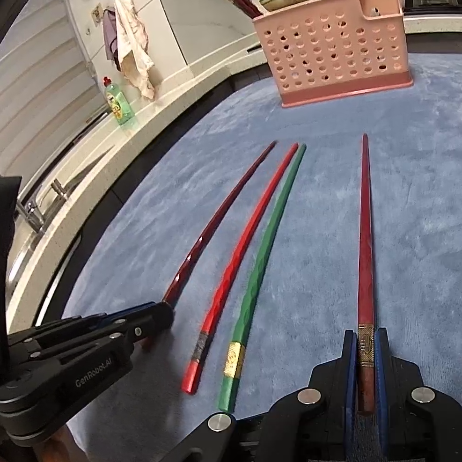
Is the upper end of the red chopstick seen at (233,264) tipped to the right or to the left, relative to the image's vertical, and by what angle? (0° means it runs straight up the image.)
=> Right by 23°
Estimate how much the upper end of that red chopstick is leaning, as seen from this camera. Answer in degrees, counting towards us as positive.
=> -34
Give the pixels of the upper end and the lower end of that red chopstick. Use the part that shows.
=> (296,143) and (188,393)
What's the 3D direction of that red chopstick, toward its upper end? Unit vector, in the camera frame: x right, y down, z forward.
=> [0.39, -0.75, 0.54]
